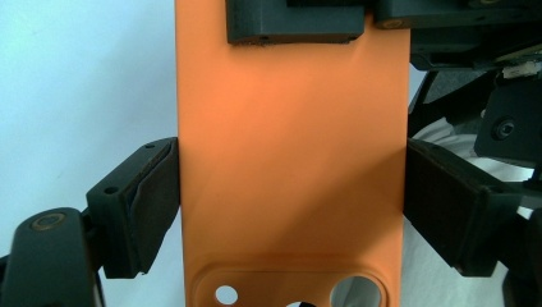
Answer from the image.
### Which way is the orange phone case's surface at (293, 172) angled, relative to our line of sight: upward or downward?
down

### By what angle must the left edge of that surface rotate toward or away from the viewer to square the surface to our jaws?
turn it 2 deg away from the viewer

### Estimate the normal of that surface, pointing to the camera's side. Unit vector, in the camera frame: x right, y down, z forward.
[0.04, 0.13, -0.99]

